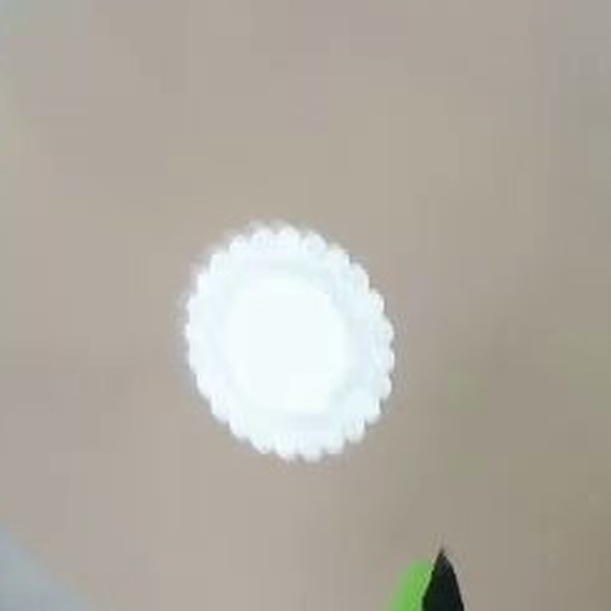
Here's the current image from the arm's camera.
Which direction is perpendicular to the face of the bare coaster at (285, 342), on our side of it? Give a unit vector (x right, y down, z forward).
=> x=-0.31, y=0.15, z=-0.94
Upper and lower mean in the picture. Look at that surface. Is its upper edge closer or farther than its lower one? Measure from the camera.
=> Closer
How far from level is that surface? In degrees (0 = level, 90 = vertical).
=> 0 degrees
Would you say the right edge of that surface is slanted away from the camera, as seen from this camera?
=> No
